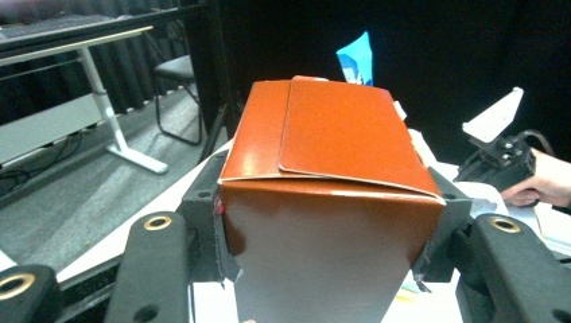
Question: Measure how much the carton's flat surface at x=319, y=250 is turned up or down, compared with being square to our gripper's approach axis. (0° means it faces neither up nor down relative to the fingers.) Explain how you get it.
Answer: Normal (right, down, forward): (-0.05, 0.55, -0.84)
Fingers: (0.00, -0.30, 0.95)
Result: down by 16°

